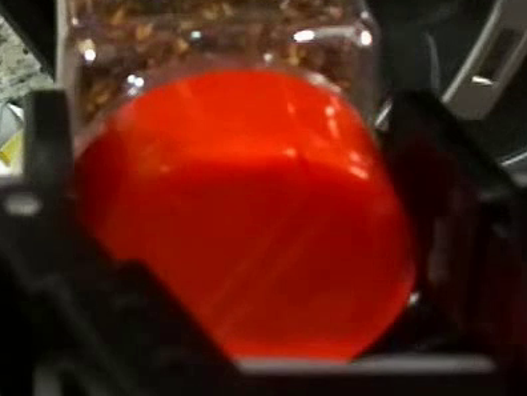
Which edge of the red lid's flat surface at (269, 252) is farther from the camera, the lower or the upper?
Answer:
The lower edge
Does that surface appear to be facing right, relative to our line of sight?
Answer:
Yes
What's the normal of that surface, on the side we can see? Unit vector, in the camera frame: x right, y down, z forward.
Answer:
x=0.18, y=0.54, z=-0.82
